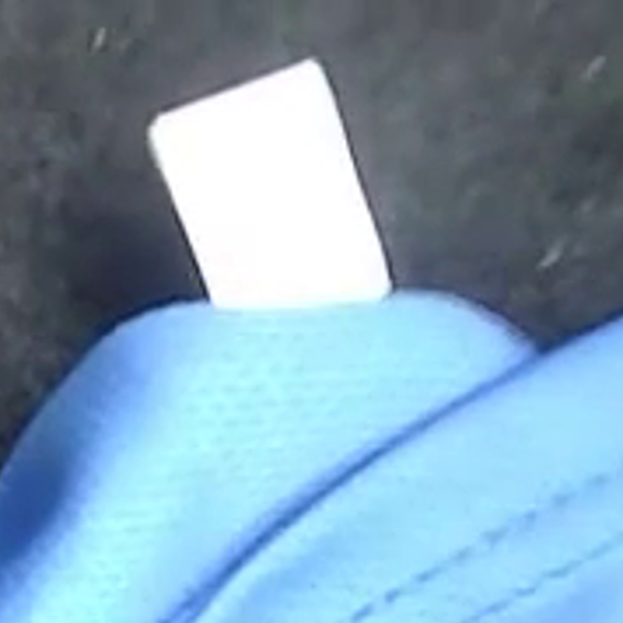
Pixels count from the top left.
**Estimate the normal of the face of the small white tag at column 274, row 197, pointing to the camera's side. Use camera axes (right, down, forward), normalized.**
(0.23, 0.03, -0.97)

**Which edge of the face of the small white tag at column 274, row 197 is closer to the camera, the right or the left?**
Left.

